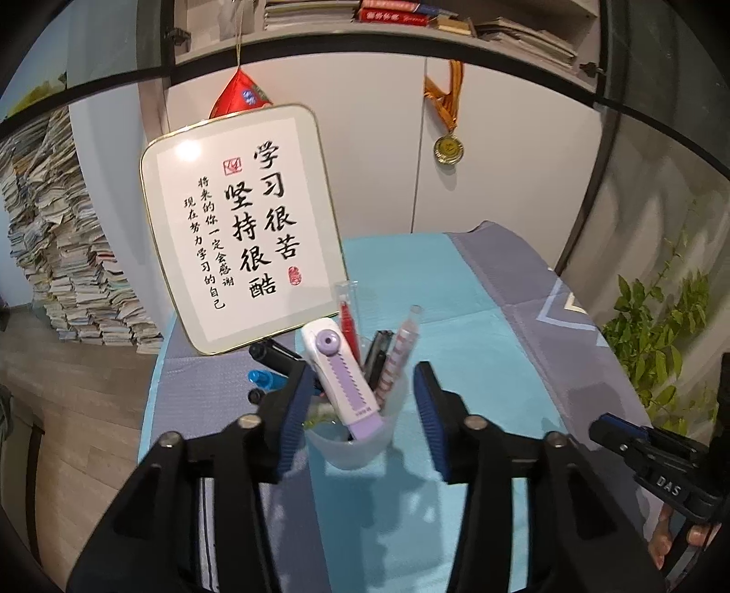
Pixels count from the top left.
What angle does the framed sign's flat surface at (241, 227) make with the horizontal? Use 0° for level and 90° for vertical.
64°.
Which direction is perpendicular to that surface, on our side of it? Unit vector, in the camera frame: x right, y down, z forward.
[0.40, 0.26, -0.88]
